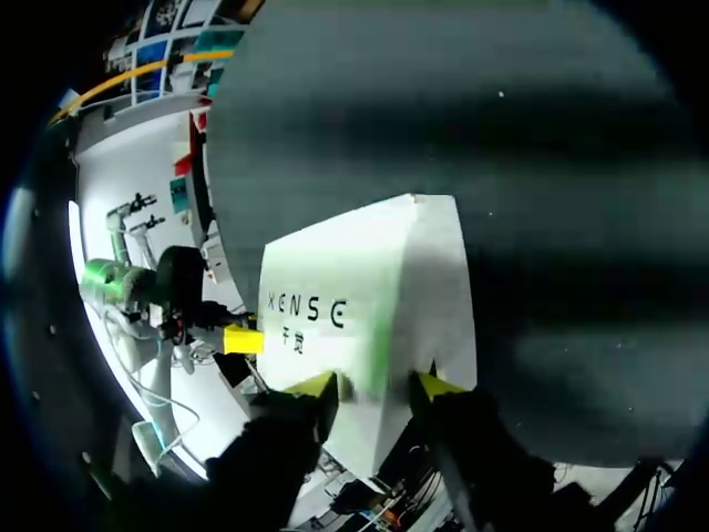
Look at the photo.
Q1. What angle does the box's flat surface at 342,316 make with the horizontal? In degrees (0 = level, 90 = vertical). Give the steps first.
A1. Normal (right, down, forward): [-0.76, -0.13, -0.64]
Up: [-0.72, 0.32, -0.62]
Result: 26 degrees

